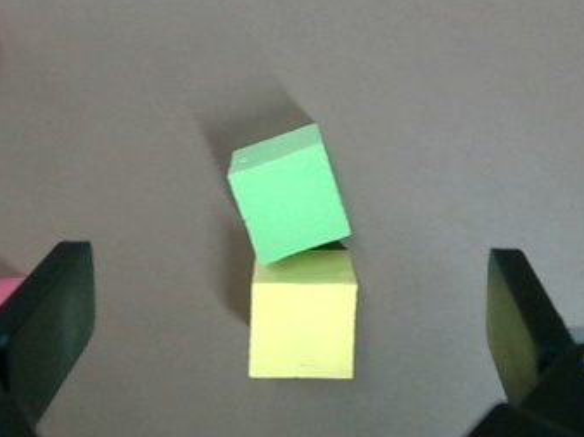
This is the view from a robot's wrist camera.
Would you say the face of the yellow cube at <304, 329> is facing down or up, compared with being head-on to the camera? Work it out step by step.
Normal (right, down, forward): [-0.01, 0.30, -0.95]
Result: down
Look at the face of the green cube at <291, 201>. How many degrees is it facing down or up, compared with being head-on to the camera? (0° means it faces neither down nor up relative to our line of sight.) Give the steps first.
Normal (right, down, forward): [0.00, 0.29, -0.96]
Result: 15° down
